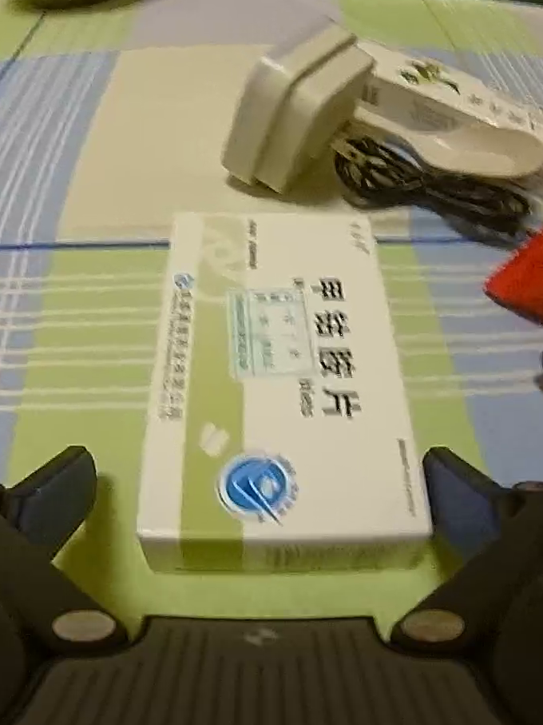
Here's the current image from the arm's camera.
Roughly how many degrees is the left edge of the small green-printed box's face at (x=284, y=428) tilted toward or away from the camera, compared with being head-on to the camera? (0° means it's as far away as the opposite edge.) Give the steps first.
Normal (right, down, forward): x=0.02, y=-0.58, z=-0.82
Result: Toward the camera by 2 deg
